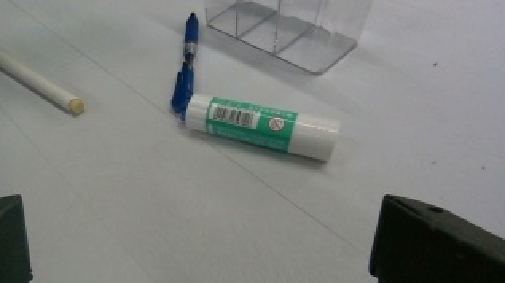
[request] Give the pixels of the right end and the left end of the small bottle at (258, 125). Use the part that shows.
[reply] (335, 141) and (186, 109)
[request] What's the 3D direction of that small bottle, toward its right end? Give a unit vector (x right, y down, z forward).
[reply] (0.96, 0.24, -0.15)
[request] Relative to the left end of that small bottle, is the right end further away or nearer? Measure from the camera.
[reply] Nearer.
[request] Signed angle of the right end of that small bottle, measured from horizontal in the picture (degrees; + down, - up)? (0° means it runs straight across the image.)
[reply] 12
